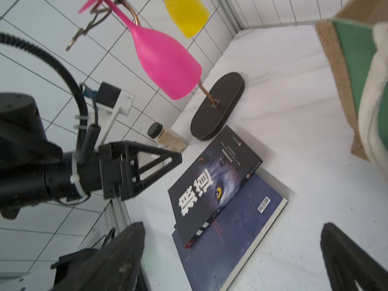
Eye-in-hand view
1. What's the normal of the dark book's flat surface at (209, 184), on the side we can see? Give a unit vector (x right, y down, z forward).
[-0.69, -0.49, -0.53]
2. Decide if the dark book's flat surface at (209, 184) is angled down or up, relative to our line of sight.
Up
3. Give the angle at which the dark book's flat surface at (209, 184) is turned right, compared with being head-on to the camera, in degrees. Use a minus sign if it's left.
-44
